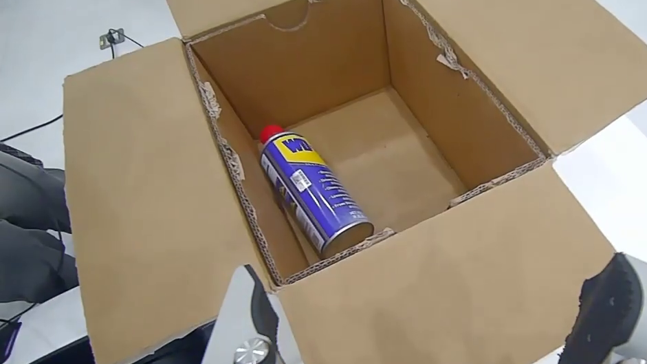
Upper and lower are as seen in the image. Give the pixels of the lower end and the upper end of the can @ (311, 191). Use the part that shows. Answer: (349, 249) and (268, 126)
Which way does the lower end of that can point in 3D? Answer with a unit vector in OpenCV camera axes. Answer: (0.44, 0.68, -0.59)
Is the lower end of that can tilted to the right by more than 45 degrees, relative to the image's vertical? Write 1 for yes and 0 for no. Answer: 0
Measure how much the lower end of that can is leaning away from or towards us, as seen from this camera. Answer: 37 degrees towards
